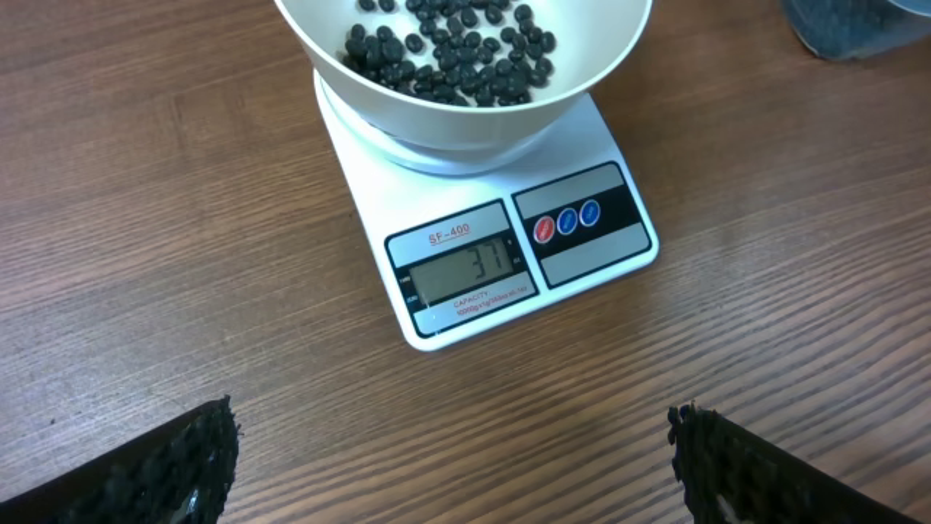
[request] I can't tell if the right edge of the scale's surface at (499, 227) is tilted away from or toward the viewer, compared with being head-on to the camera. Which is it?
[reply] Away.
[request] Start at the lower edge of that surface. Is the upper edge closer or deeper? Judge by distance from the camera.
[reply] Deeper.
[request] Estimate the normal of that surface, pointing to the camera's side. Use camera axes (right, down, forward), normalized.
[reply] x=0.15, y=-0.18, z=-0.97
